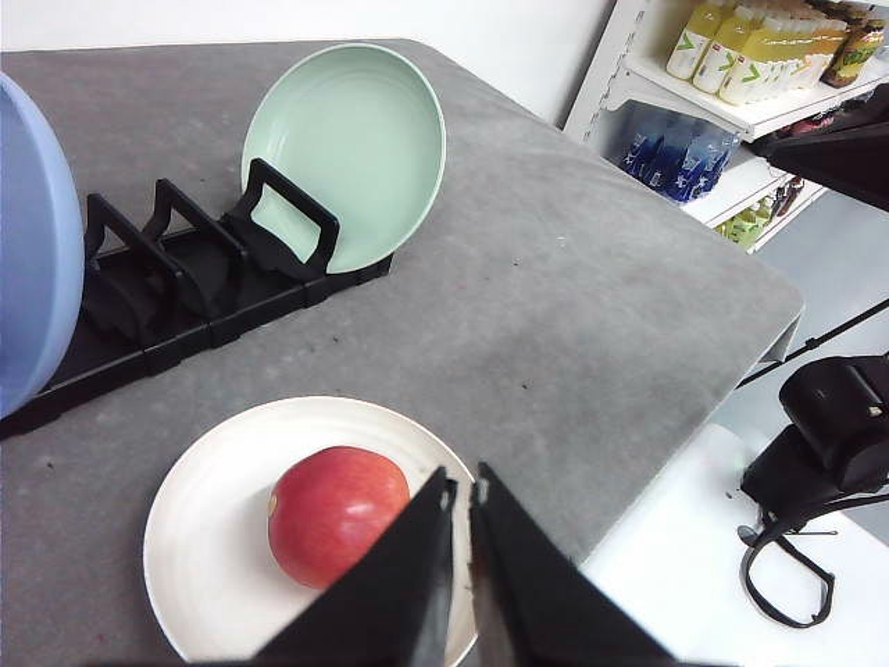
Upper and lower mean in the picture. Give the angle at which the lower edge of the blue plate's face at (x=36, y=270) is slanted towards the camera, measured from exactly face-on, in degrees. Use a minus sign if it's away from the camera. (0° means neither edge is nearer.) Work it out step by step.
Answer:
Normal (right, down, forward): (-0.63, 0.07, -0.77)
Result: -3
